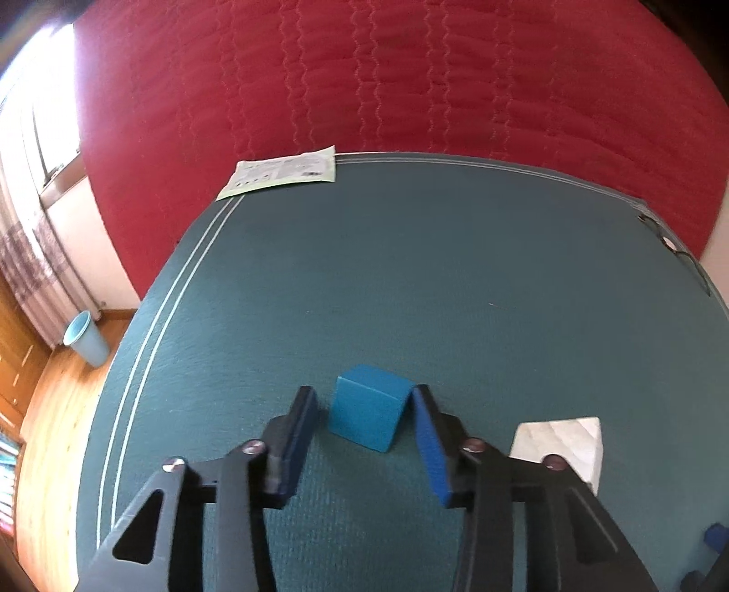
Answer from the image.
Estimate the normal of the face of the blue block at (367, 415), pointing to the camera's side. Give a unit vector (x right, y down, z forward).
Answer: (-0.33, -0.11, -0.94)
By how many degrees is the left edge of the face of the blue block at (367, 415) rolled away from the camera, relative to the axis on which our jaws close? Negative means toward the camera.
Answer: 19
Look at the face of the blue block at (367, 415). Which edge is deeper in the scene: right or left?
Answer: left
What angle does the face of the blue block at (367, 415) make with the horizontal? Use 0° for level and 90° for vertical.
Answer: 40 degrees
